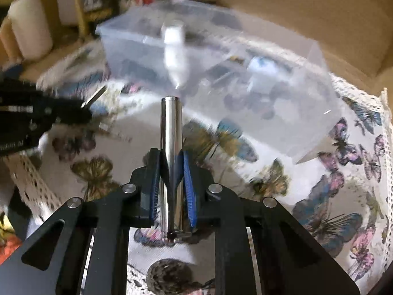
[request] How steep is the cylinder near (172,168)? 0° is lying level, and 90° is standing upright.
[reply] 26°.
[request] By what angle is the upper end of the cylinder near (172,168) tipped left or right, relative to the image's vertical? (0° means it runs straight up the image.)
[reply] 1° left.
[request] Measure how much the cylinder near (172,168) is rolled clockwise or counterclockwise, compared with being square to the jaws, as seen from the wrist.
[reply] 1° counterclockwise.
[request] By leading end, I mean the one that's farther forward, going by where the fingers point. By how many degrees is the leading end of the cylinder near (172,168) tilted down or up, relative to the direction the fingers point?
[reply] 60° up.
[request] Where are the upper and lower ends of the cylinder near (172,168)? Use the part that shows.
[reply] (171,96) and (173,240)
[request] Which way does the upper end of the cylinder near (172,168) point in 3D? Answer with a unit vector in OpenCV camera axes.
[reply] (-0.04, -1.00, 0.05)
